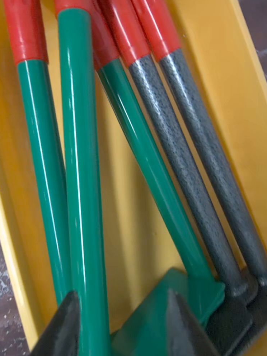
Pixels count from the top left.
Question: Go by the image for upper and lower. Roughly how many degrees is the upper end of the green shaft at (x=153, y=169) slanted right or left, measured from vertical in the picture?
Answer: 23° left.

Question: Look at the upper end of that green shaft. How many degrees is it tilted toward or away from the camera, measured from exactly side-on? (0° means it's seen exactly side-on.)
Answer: 19° toward the camera.

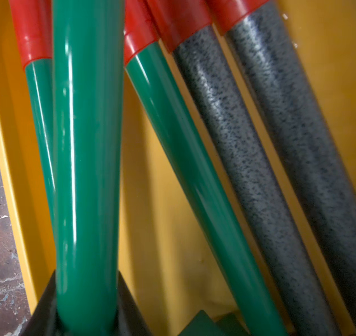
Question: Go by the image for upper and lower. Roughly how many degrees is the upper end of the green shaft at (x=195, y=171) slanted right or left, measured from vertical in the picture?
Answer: 24° left.

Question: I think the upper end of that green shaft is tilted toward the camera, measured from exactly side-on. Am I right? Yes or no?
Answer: Yes.

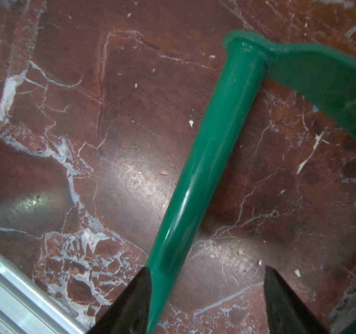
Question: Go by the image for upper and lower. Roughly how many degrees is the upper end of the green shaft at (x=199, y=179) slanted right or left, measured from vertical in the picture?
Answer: 21° right.

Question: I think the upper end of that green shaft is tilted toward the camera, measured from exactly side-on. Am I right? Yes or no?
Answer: Yes.

